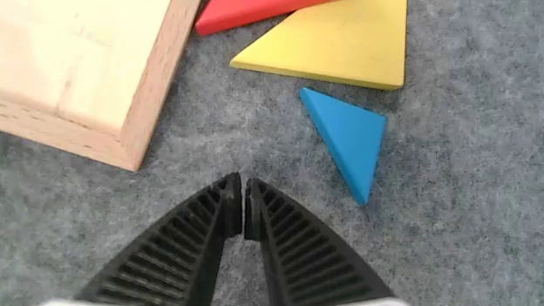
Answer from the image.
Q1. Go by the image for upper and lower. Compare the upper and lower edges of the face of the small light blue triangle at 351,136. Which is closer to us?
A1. Lower.

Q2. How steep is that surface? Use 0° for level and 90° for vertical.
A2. 5°.

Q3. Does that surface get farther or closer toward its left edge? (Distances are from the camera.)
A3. Closer.

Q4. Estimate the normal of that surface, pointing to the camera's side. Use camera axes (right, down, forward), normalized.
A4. [0.22, -0.14, -0.97]

